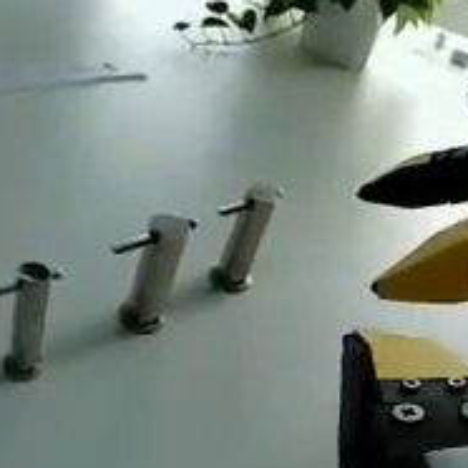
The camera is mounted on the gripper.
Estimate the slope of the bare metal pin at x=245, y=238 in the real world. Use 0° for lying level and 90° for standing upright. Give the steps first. Ends: upper x=265, y=184; lower x=224, y=290
Axis, lower to upper (right, down, forward): [0.29, -0.82, -0.50]
Up: [0.28, -0.79, -0.54]
Result: 87 degrees
